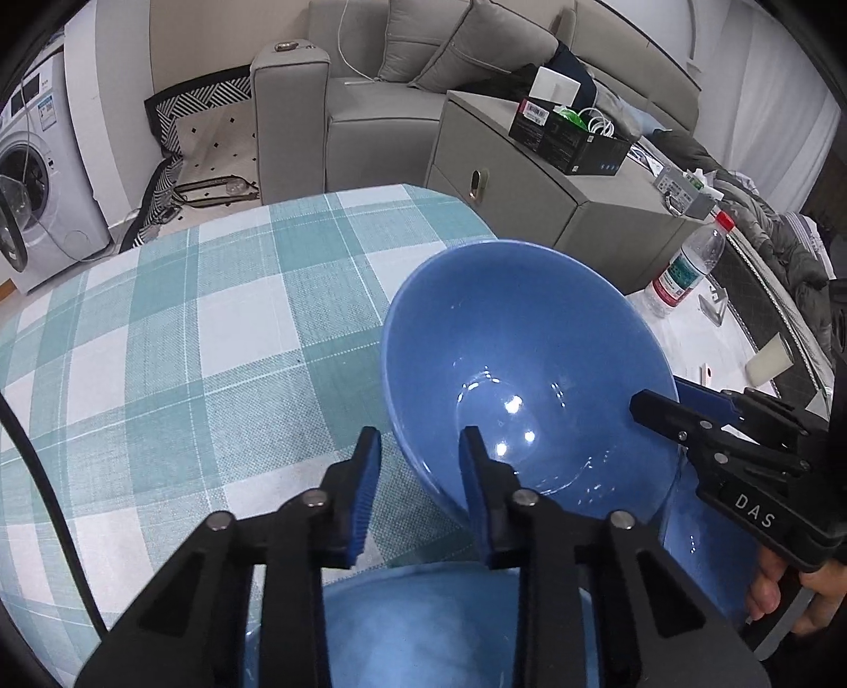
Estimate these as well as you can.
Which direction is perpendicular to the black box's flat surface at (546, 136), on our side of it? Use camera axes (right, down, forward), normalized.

(-0.81, 0.39, -0.44)

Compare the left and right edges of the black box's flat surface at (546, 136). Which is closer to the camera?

right

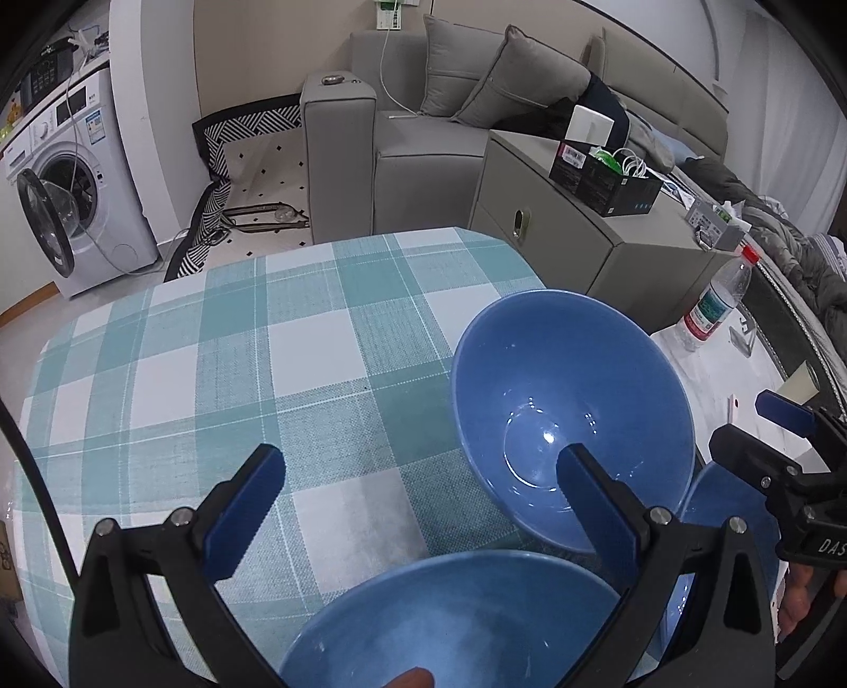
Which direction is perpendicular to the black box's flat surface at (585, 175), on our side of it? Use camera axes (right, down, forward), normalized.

(-0.87, 0.33, -0.37)

